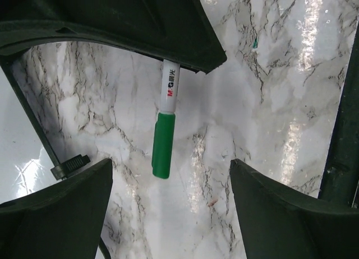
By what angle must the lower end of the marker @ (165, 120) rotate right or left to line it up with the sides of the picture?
Turn it 6 deg right
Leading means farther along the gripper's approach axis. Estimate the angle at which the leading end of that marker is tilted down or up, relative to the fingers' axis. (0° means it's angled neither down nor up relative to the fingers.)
53 deg up
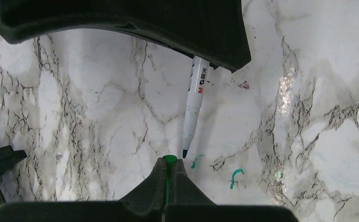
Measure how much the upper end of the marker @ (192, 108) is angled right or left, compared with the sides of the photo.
10 deg right
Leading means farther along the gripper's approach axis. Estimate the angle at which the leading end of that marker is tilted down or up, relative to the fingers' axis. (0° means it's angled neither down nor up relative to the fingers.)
60 deg up
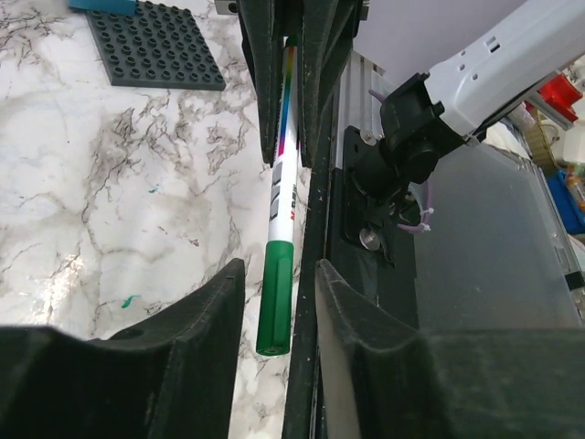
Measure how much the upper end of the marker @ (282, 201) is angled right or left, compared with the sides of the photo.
4 deg right
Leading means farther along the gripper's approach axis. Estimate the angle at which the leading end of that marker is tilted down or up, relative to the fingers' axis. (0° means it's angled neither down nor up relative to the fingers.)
22 deg up
